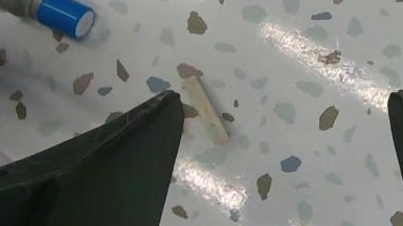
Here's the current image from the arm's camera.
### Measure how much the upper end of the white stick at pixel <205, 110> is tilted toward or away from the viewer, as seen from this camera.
away by 3 degrees

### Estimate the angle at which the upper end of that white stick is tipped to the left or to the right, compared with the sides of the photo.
left by 28 degrees

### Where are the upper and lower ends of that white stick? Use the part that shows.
<188, 78> and <223, 143>

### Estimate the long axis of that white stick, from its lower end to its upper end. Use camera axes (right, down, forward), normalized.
[-0.47, -0.88, 0.05]

